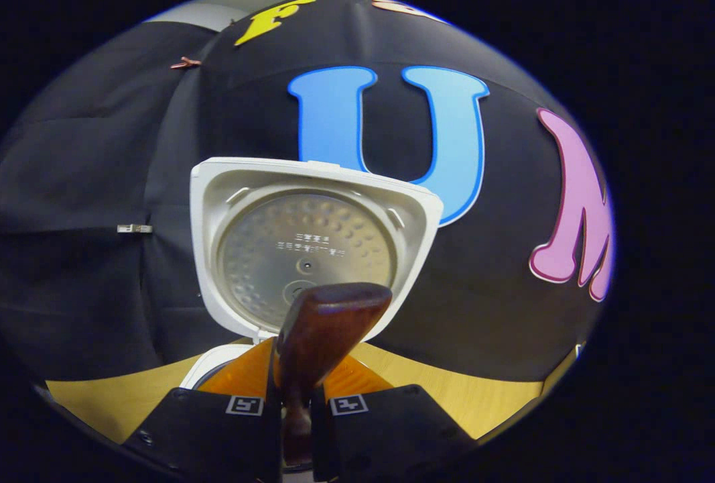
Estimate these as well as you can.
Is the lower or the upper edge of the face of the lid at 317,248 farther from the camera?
Lower.
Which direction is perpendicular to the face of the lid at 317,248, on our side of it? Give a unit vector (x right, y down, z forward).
(0.24, 0.33, -0.91)
